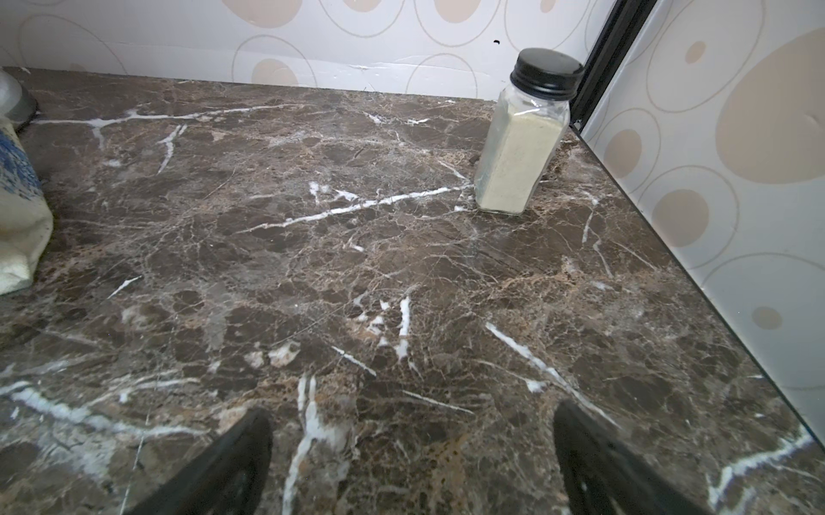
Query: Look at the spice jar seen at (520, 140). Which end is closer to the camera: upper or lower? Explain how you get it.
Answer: Ends: upper (549, 49); lower (496, 214)
Axis, lower to upper (right, down, forward): [0.05, -0.67, -0.74]
Result: upper
